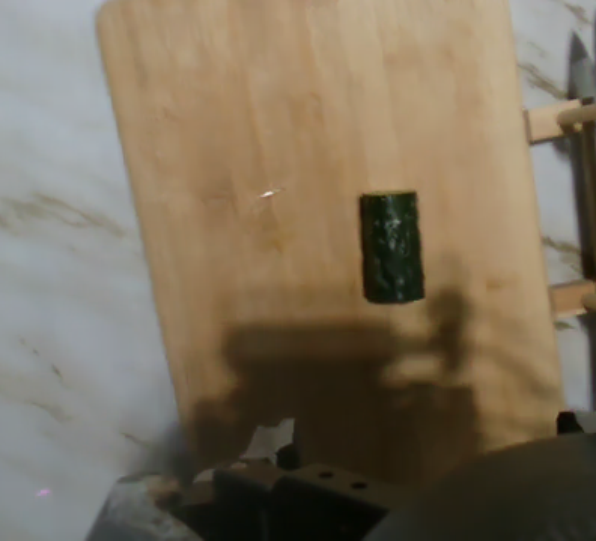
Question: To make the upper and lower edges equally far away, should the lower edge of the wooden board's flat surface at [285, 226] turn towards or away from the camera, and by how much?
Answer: turn it towards the camera by 2 degrees

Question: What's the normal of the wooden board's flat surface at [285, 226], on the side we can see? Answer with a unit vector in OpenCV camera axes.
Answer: x=0.09, y=0.10, z=-0.99

